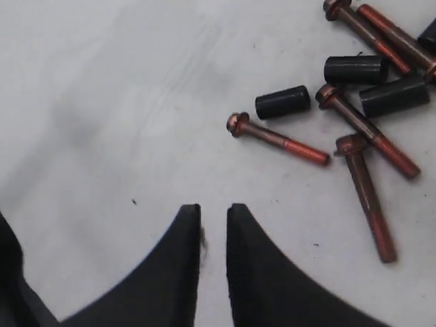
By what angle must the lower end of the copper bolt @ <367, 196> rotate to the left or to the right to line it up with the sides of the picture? turn it 19 degrees left
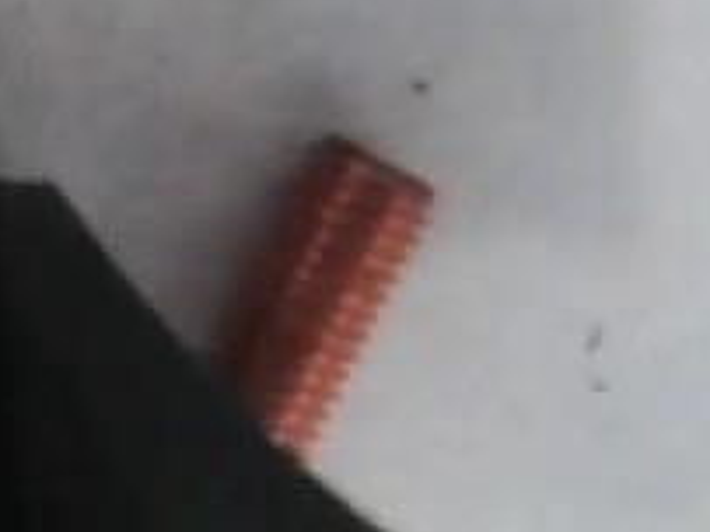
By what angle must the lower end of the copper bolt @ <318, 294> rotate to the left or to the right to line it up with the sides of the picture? turn it 27 degrees right
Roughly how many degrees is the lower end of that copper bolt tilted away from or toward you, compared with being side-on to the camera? 5 degrees away
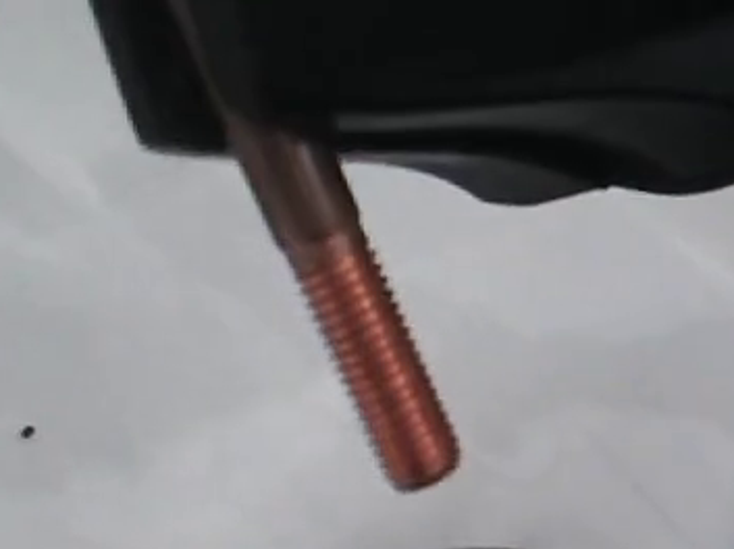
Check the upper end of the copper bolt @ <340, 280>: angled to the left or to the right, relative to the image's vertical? left
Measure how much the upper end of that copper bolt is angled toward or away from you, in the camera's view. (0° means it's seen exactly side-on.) 0 degrees
